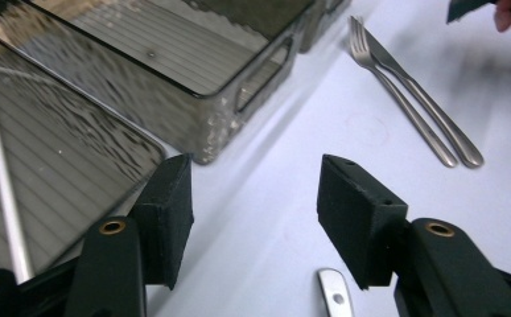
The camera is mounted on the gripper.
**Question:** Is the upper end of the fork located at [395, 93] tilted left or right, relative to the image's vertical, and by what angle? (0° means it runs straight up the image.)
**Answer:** 39° left

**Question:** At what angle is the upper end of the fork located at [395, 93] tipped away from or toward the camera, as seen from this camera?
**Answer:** 29° away

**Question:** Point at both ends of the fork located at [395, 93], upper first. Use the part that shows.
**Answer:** [340, 26] and [453, 166]

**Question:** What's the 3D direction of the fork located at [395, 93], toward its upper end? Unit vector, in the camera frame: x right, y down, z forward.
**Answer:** (-0.32, -0.82, 0.48)

